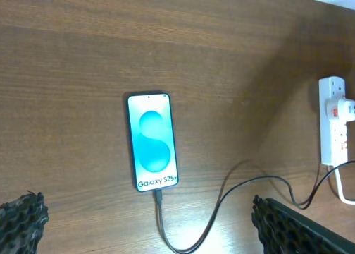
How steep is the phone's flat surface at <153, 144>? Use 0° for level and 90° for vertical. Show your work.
Normal (right, down, forward): x=0.42, y=-0.03, z=-0.91
Up: x=0.44, y=-0.04, z=-0.90
Result: 2°
